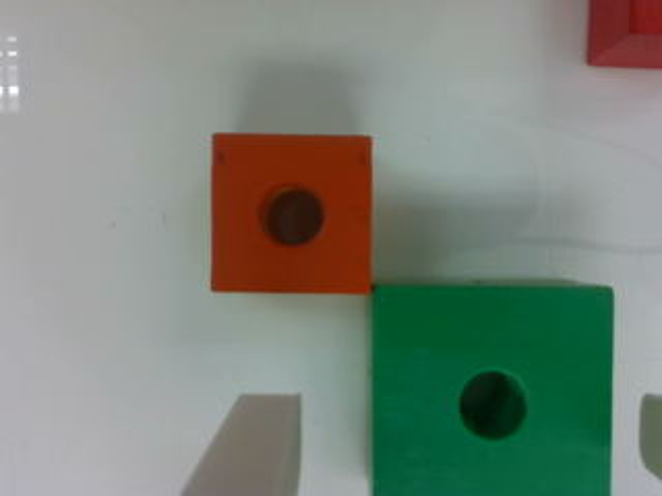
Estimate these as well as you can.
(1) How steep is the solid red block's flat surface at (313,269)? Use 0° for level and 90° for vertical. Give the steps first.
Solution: Normal (right, down, forward): [0.01, -0.04, -1.00]
Up: [0.00, 0.00, -1.00]
Result: 3 degrees
